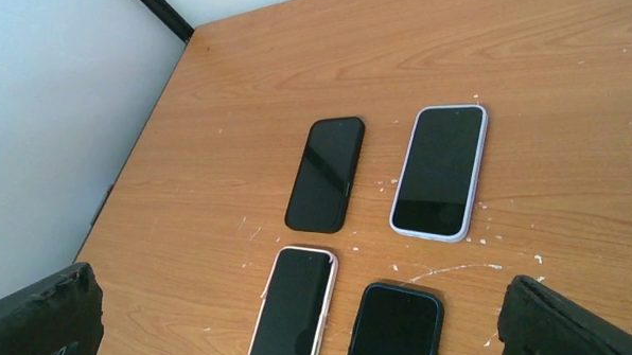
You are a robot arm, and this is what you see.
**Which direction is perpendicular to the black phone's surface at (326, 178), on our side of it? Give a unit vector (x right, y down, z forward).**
(-0.48, -0.45, -0.75)

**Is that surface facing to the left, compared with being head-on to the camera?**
Yes.

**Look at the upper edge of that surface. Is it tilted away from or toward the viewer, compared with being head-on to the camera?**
Away.

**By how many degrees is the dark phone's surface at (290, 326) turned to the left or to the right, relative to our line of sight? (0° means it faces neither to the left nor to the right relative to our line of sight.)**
33 degrees left.

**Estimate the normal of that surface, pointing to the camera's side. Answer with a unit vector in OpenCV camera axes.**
(-0.48, -0.45, -0.75)

